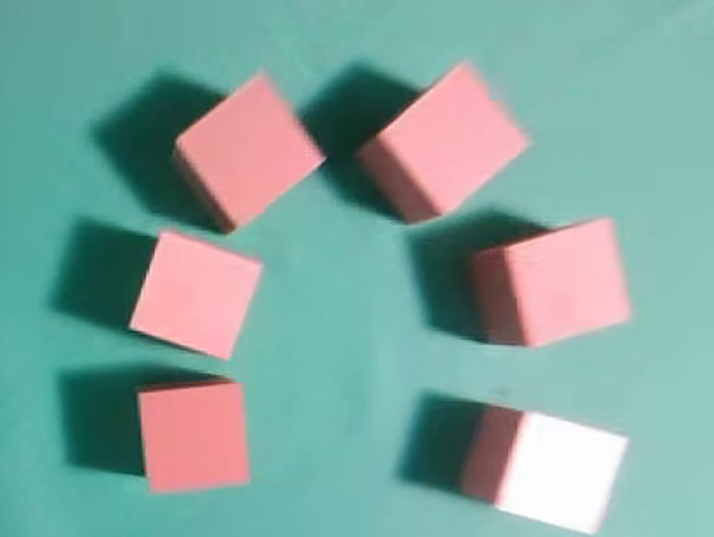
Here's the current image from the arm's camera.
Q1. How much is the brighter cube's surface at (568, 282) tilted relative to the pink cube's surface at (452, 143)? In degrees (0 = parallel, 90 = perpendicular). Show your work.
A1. Normal (right, down, forward): x=0.22, y=-0.06, z=-0.97
Other normal: x=0.25, y=-0.04, z=-0.97
Result: 2°.

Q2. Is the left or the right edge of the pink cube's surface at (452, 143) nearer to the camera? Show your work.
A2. Normal (right, down, forward): x=0.25, y=-0.04, z=-0.97
Result: Left.

